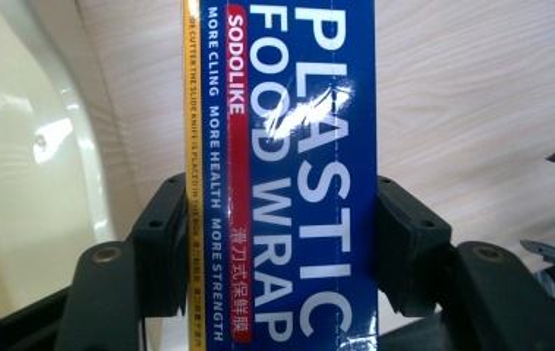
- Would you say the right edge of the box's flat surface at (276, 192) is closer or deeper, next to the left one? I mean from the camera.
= deeper
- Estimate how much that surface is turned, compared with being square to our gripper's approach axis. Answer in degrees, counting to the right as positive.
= 4
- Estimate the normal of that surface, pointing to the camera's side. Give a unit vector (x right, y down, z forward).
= x=0.18, y=-0.02, z=-0.98
